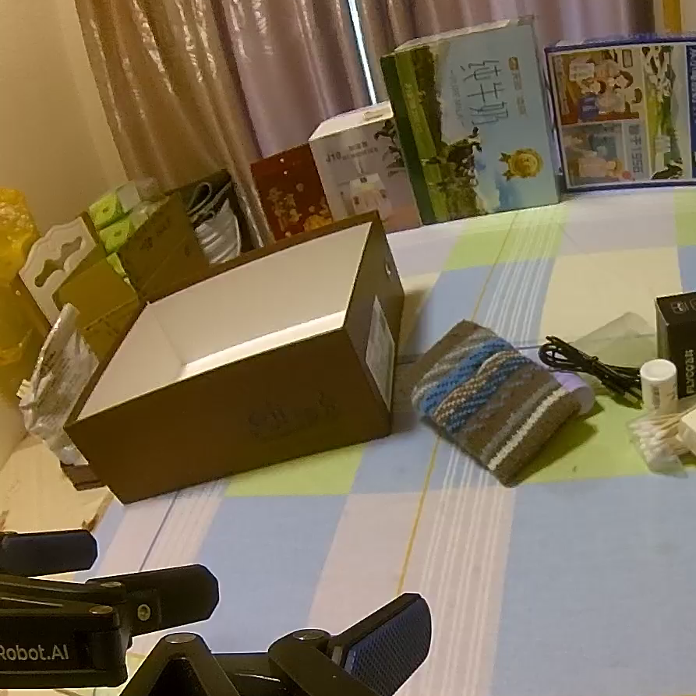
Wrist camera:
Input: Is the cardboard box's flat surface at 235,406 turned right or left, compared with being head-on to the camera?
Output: left
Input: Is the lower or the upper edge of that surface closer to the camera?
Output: upper
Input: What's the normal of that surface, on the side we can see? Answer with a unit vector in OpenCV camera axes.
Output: x=-0.15, y=0.54, z=-0.83
